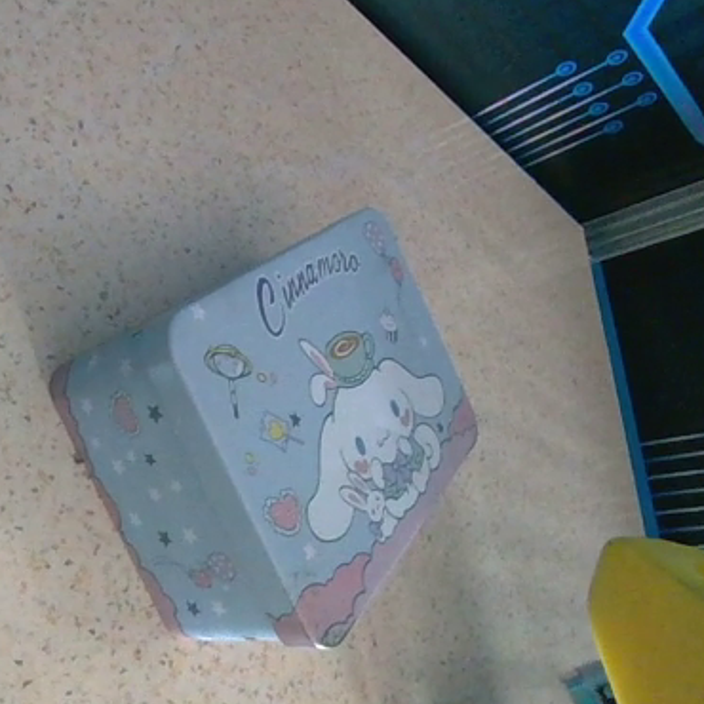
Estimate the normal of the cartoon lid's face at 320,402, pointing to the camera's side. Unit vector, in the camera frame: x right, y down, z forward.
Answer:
(0.80, -0.25, -0.54)
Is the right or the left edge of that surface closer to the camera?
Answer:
the left edge
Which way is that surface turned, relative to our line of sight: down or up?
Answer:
up
